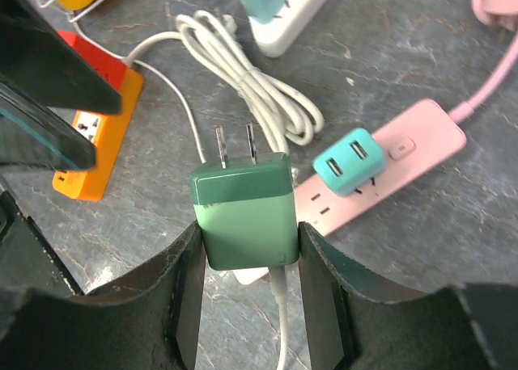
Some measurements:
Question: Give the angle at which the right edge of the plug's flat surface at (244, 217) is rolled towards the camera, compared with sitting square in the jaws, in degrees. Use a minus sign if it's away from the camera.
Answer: 5

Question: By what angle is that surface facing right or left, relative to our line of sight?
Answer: 8 deg left

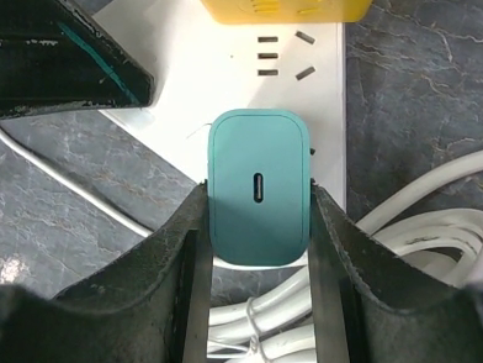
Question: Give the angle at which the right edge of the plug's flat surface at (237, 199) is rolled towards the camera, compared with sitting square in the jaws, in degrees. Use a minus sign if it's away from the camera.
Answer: 2

